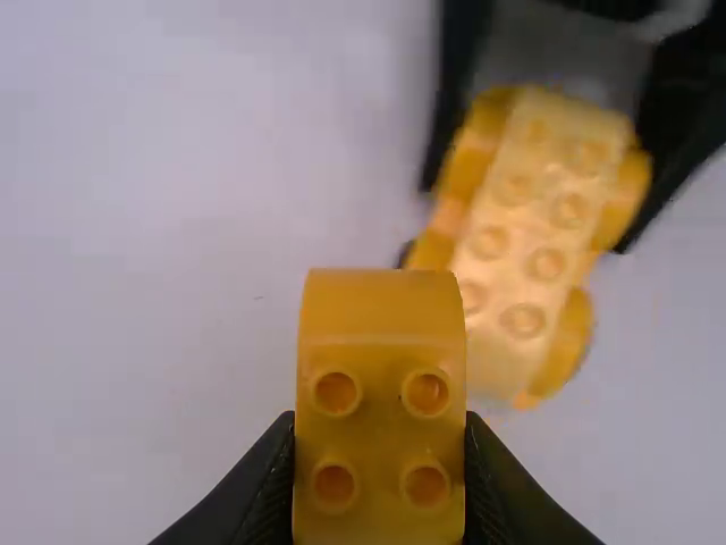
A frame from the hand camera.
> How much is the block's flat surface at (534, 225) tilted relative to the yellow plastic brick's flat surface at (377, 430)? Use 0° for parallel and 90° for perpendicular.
4°
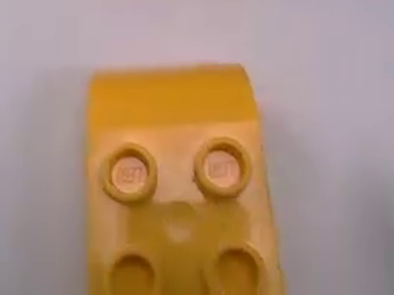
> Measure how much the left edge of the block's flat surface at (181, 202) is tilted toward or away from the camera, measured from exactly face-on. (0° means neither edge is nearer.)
2° toward the camera
